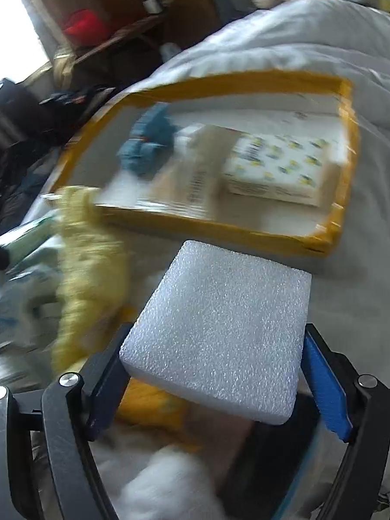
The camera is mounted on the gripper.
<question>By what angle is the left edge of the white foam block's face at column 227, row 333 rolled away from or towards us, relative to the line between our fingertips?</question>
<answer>Towards us by 5 deg</answer>
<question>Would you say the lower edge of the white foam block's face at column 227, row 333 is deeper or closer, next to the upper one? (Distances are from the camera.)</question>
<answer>Closer</answer>
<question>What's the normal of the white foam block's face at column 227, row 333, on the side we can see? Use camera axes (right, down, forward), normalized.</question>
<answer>x=0.02, y=-0.68, z=-0.73</answer>
